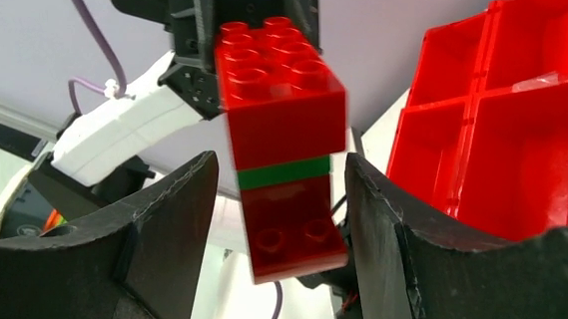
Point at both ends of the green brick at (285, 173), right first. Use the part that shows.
(331, 164) and (238, 182)
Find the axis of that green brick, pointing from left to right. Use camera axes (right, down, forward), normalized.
x=0.98, y=-0.18, z=0.08
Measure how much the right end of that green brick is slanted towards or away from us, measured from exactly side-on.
4 degrees away
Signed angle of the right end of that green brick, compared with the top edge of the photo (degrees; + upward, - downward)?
11
